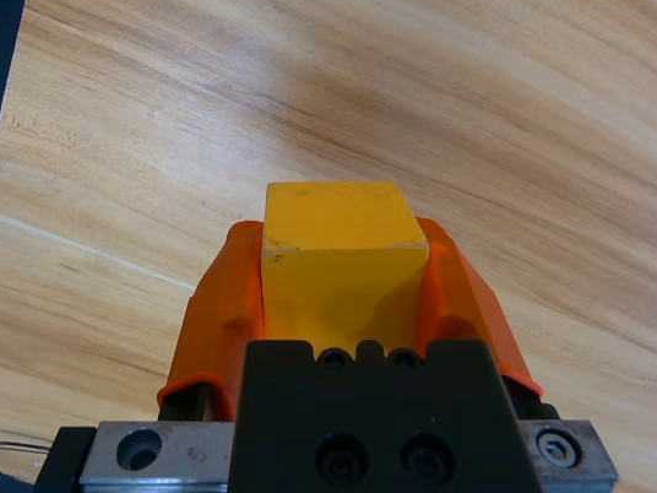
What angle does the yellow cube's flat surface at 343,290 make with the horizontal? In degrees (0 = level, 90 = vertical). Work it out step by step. Normal (right, down, forward): (0.07, 0.52, -0.85)
Up: (0.05, 0.46, -0.88)
Result: 4°.
